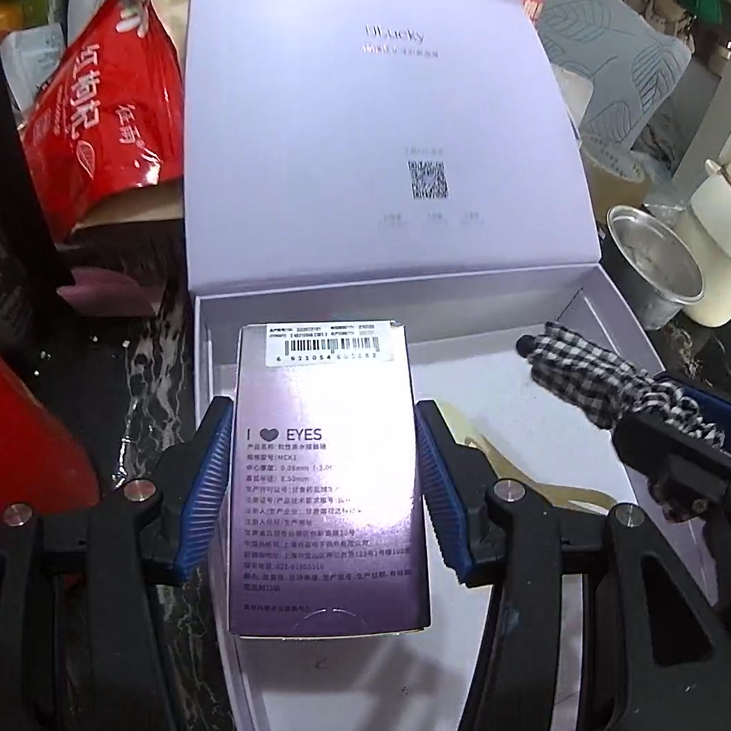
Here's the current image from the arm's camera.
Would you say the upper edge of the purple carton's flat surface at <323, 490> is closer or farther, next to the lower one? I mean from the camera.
farther
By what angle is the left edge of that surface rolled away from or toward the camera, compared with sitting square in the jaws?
1 deg away from the camera
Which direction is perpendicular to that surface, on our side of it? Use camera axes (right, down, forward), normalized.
[0.09, -0.44, -0.89]
